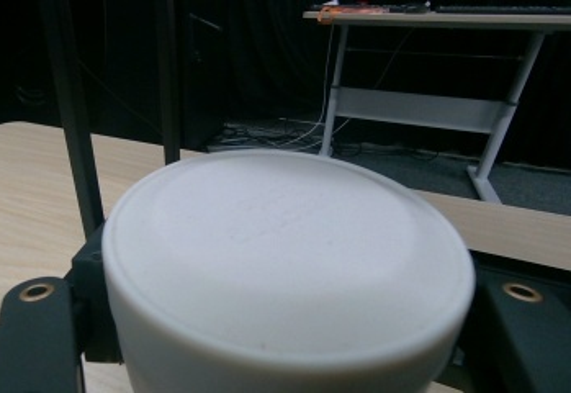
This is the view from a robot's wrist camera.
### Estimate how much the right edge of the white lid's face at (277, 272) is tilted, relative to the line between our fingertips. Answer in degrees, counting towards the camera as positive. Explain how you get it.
Normal (right, down, forward): [0.12, -0.81, -0.57]
Line between the fingertips: [0.98, 0.01, 0.18]
Result: -1

